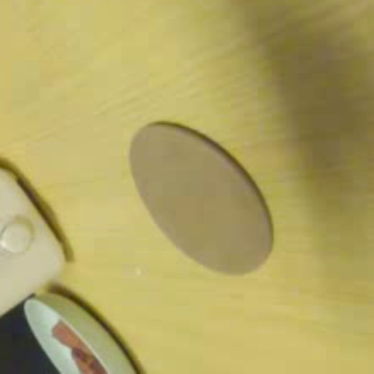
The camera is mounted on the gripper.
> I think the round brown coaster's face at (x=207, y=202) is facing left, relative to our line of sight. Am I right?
yes
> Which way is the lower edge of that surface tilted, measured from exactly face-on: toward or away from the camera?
away
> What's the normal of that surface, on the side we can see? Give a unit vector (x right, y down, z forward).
[-0.66, 0.54, -0.52]
